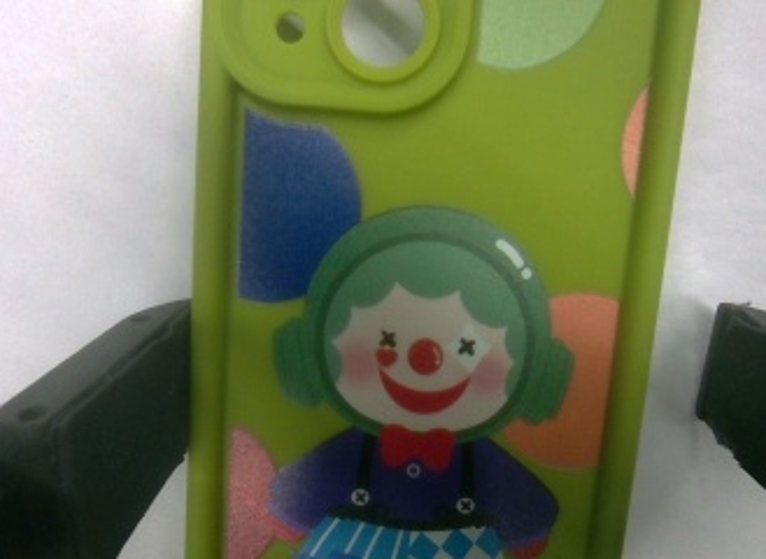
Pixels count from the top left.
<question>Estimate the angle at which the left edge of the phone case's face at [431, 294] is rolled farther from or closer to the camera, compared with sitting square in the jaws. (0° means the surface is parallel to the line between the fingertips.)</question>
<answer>0 degrees.</answer>
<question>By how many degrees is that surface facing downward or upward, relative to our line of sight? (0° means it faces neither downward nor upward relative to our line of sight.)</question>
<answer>9 degrees downward.</answer>
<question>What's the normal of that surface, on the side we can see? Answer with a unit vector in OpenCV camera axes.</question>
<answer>x=-0.04, y=0.12, z=-0.99</answer>
